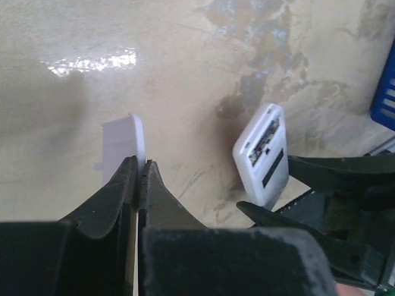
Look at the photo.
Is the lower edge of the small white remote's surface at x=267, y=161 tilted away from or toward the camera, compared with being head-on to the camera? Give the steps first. Normal (right, down, forward): (0.76, 0.36, -0.54)
Result: Away from the camera.
